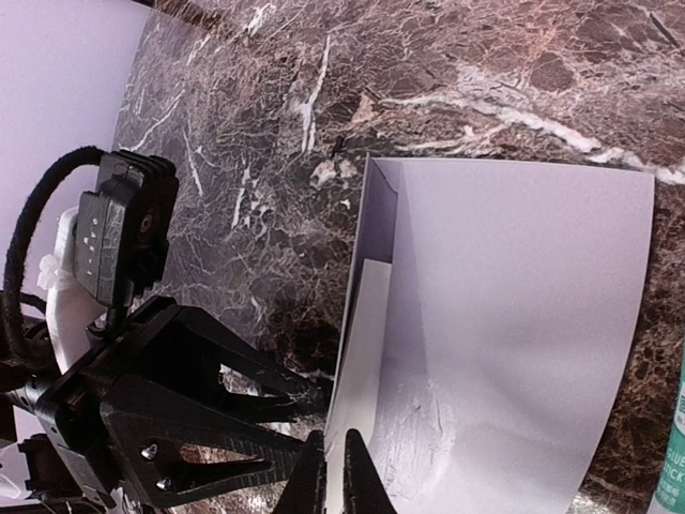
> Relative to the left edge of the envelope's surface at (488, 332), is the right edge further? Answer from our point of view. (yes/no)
no
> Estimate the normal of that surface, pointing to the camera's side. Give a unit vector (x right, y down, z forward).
[-0.64, -0.09, -0.76]
